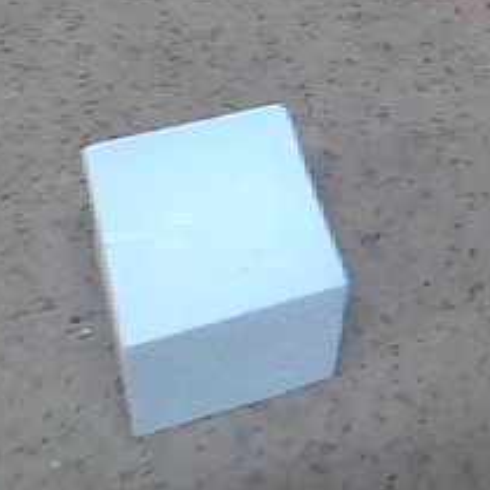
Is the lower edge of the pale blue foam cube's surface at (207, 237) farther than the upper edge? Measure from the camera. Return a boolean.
False

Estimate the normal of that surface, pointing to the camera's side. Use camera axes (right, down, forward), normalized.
x=0.00, y=-0.48, z=-0.88

